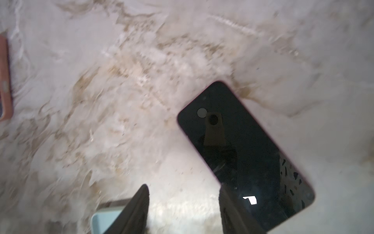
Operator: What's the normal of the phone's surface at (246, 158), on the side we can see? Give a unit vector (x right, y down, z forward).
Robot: x=-0.16, y=-0.03, z=-0.99
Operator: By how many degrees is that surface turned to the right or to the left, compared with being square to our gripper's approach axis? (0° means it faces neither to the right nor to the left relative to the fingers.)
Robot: 12 deg left
